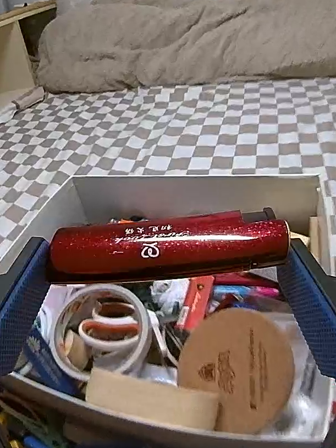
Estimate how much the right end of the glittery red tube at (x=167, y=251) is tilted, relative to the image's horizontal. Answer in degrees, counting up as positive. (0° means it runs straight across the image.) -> 5
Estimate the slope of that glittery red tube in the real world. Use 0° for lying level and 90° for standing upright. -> 4 deg
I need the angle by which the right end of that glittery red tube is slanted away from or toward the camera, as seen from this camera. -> 6 deg toward
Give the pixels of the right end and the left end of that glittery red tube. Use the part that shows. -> (x=289, y=235) and (x=44, y=258)
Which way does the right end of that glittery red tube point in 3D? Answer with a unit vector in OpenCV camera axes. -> x=0.99, y=-0.10, z=-0.08
